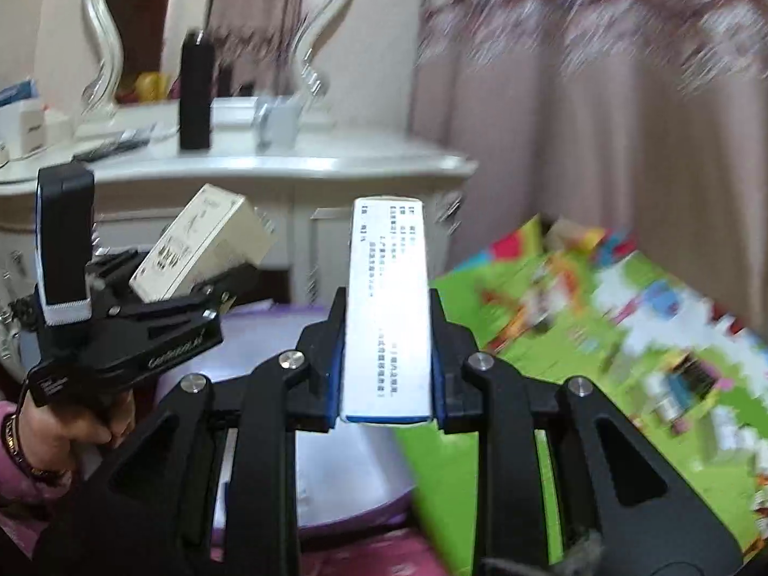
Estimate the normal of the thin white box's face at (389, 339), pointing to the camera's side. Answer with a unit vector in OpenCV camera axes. x=0.03, y=-0.46, z=-0.89
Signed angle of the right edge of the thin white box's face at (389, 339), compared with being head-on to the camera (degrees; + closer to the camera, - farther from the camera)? -3
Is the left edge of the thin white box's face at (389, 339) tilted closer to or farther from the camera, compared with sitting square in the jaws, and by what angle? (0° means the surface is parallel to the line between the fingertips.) 2° closer
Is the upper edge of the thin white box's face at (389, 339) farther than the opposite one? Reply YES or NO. YES
